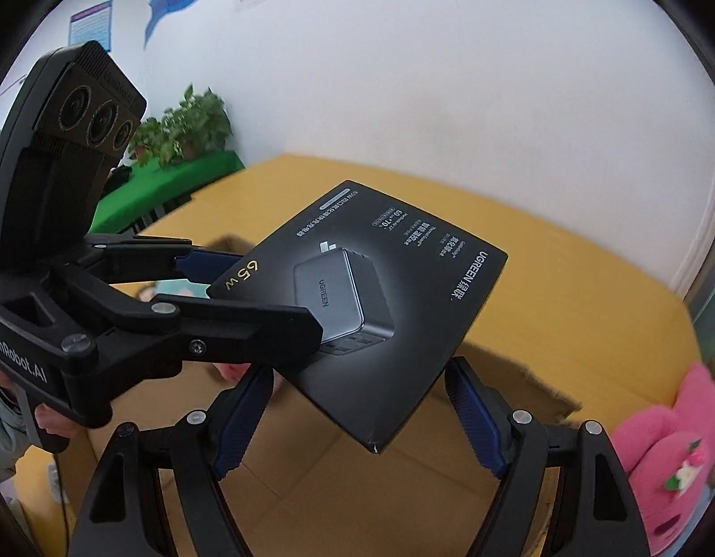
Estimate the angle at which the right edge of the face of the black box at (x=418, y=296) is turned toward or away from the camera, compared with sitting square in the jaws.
Toward by 6°.

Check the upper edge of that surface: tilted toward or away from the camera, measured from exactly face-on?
Away.

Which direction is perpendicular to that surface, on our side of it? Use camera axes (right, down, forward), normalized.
[-0.10, -0.54, -0.83]

